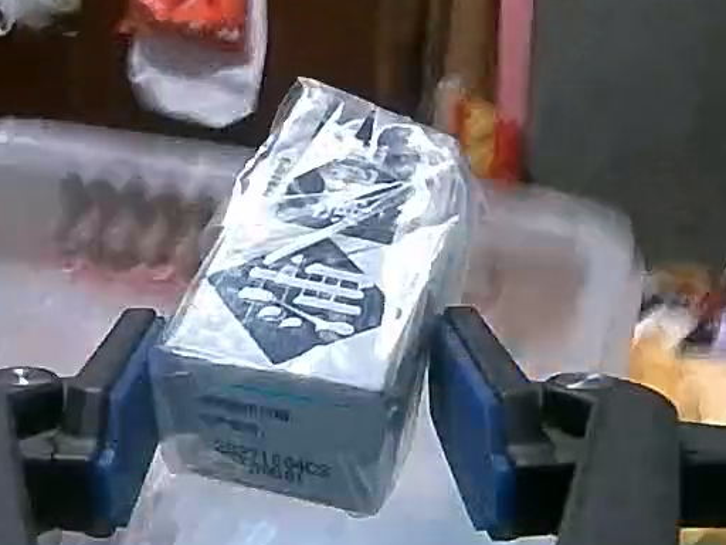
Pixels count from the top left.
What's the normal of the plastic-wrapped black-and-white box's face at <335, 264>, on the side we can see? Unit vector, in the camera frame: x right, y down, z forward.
x=0.02, y=-0.67, z=-0.74
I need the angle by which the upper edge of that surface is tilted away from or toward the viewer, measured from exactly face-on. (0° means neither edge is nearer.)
away from the viewer by 43 deg
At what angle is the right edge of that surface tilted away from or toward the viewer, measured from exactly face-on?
0 deg
